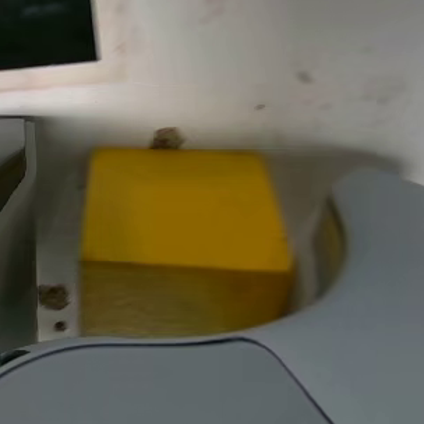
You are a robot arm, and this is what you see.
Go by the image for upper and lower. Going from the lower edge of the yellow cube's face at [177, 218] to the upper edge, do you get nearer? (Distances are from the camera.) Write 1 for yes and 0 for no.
0

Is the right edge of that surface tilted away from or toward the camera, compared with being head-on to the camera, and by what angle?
8 deg away

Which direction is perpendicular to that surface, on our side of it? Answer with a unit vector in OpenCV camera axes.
[0.13, -0.75, -0.65]

